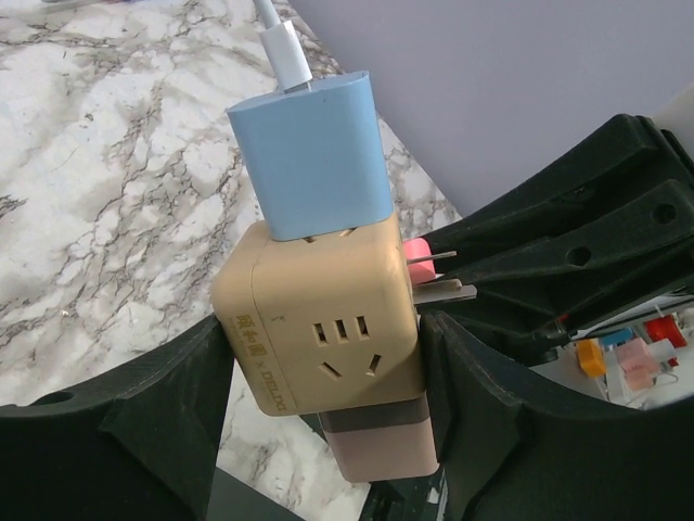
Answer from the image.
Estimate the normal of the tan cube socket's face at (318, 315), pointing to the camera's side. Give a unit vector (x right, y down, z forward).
(-0.02, 0.39, -0.92)
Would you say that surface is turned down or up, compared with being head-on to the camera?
down
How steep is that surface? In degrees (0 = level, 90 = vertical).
66 deg
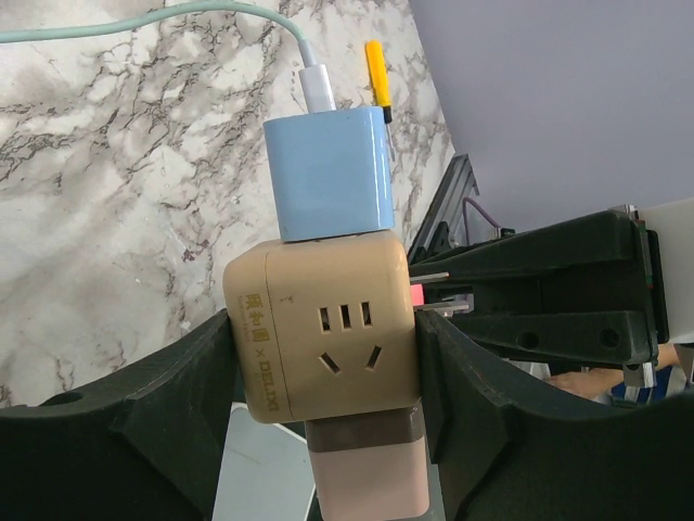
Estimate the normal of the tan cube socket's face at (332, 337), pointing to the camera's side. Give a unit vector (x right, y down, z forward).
(0.01, 0.16, -0.99)
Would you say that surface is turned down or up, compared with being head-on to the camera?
down
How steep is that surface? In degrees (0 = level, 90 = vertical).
58 deg
